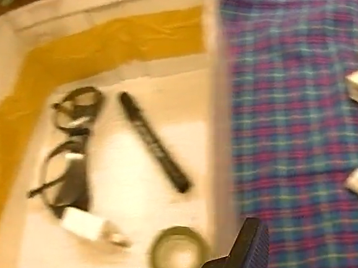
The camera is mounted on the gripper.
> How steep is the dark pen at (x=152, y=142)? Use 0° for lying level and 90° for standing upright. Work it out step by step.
Ends: upper (x=120, y=93); lower (x=187, y=191)
Axis, lower to upper (right, down, forward): x=-0.48, y=-0.61, z=0.63
Up: x=-0.29, y=-0.57, z=-0.77
Result: 1°
